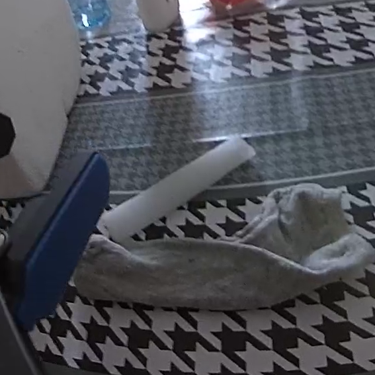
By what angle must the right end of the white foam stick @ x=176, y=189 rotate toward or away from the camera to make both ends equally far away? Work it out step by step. Ends: right x=249, y=142; left x=102, y=234
Axis, left to right (right, down, forward): (0.83, -0.54, 0.16)
Result: Turn it 8° toward the camera.
